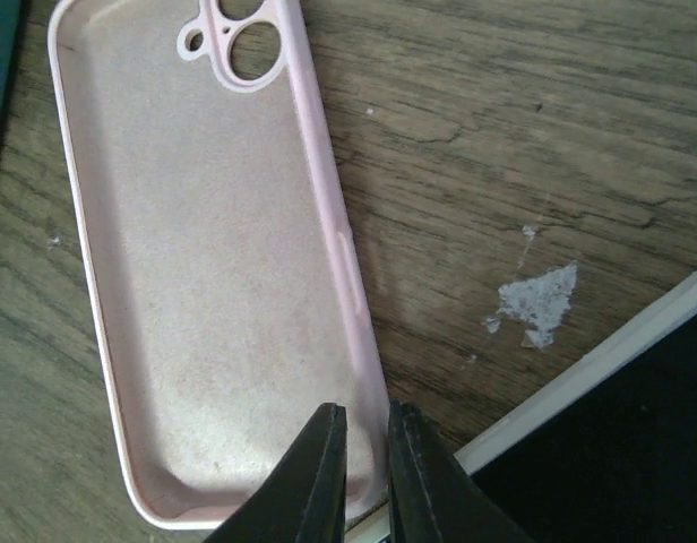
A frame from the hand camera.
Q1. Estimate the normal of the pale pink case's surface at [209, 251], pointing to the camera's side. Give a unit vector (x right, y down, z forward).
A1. (-0.33, -0.02, -0.94)

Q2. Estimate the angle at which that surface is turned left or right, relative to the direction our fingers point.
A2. 19 deg left

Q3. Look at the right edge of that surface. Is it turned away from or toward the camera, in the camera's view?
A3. Toward the camera

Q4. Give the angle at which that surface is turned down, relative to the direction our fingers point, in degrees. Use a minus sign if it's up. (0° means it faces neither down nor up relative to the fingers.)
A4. -26

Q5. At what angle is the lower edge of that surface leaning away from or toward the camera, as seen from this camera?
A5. 4 deg toward the camera

